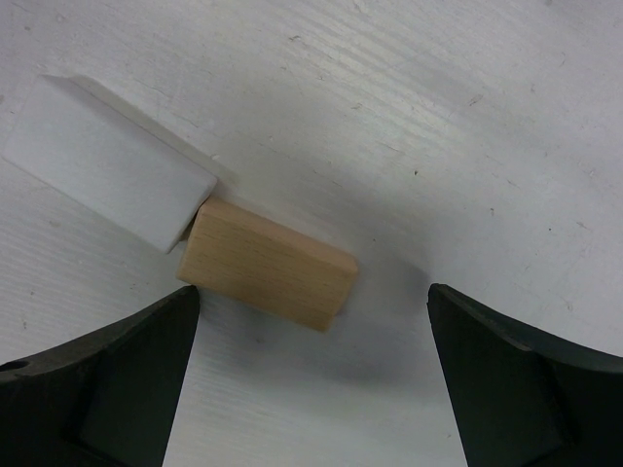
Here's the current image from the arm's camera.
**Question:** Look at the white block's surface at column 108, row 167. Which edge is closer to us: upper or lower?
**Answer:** upper

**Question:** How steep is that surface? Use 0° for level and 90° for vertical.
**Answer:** 2°

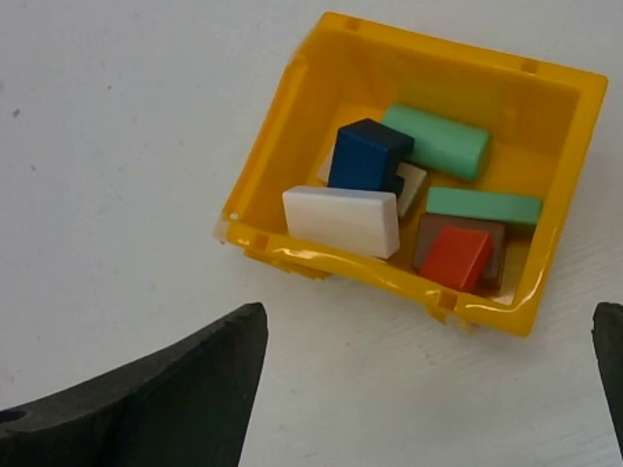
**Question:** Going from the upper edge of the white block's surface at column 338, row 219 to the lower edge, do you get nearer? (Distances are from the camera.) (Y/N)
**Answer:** N

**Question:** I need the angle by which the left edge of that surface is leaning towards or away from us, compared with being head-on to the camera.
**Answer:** 32° away

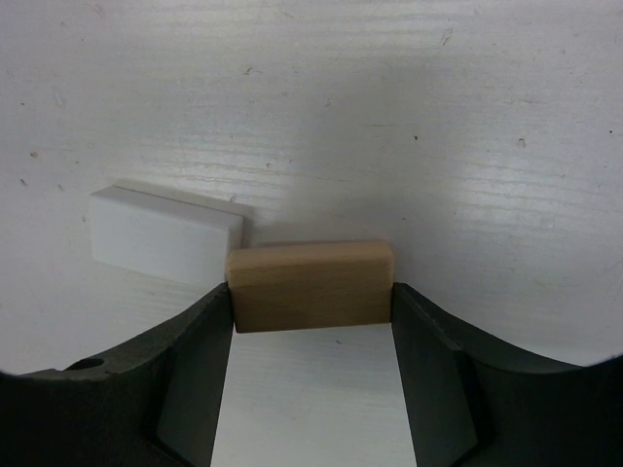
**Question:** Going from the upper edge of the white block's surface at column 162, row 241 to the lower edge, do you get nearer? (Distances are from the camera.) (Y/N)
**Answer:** N

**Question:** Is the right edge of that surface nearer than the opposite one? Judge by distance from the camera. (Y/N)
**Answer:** Y

